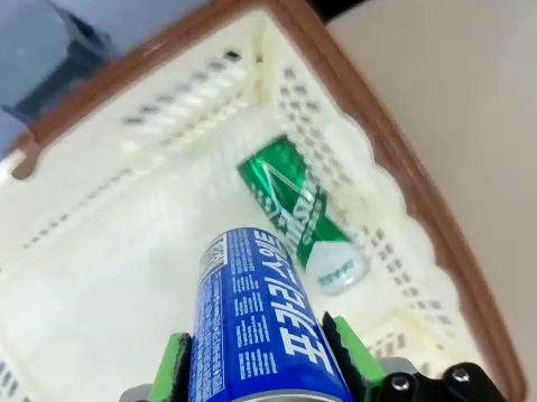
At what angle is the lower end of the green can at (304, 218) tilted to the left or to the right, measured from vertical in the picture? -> Right by 34°
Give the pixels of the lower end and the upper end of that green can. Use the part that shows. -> (349, 286) and (257, 151)
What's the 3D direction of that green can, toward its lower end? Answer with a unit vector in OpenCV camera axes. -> x=0.56, y=0.83, z=-0.05
